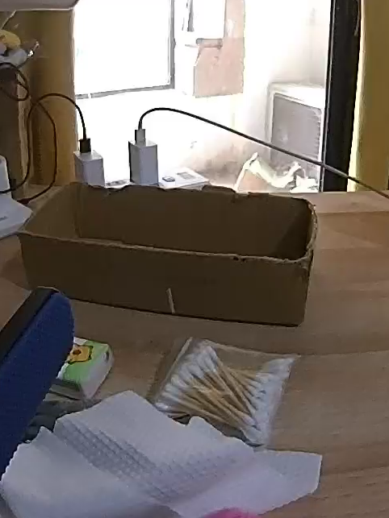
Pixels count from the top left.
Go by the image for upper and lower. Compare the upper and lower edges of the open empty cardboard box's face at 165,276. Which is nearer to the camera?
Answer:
The upper edge
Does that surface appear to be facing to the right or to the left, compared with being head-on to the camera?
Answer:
To the left
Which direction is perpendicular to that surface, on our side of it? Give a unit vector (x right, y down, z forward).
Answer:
x=-0.23, y=0.60, z=-0.76
